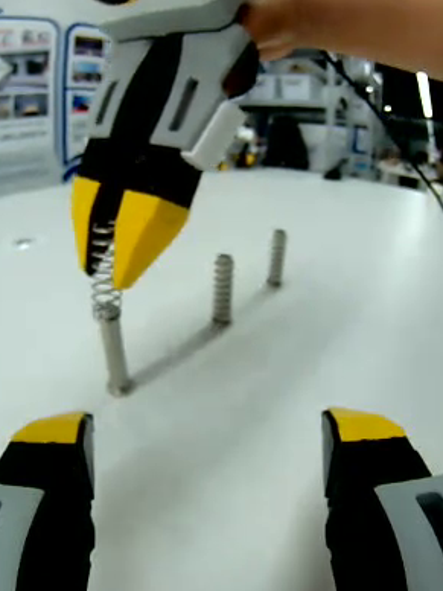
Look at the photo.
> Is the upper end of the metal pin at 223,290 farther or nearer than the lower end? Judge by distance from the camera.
nearer
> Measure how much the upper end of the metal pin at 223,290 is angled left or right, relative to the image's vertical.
4° right
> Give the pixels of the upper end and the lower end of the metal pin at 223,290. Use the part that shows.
225,255 and 220,325
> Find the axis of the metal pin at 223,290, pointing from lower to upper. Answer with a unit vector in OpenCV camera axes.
x=0.05, y=-0.89, z=-0.46
